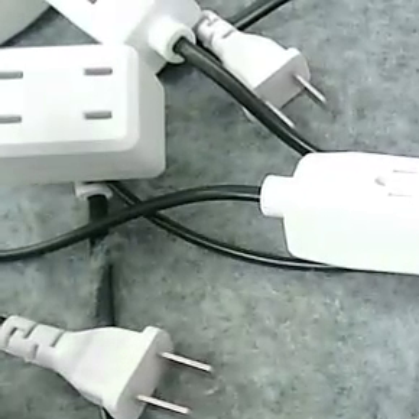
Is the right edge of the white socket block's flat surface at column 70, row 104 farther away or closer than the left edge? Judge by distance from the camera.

closer

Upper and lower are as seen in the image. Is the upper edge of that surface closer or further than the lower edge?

further

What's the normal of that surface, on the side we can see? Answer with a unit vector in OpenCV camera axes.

x=-0.30, y=-0.37, z=-0.88

